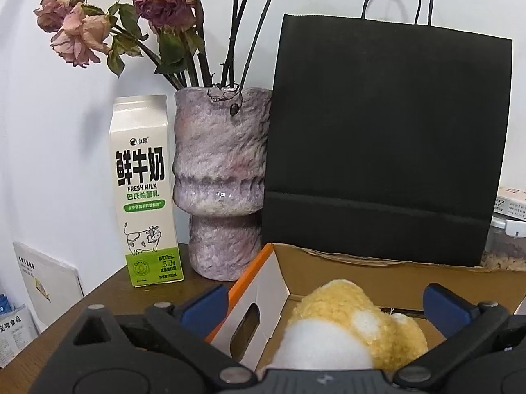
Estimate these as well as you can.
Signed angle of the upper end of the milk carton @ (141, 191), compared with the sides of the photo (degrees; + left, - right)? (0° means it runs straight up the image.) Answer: 6
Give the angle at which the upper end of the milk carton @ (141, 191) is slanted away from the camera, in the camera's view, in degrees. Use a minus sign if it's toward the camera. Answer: -13
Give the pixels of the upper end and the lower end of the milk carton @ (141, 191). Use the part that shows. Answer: (137, 96) and (157, 286)
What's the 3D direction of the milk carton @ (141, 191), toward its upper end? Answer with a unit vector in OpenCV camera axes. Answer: [-0.02, -0.97, -0.25]
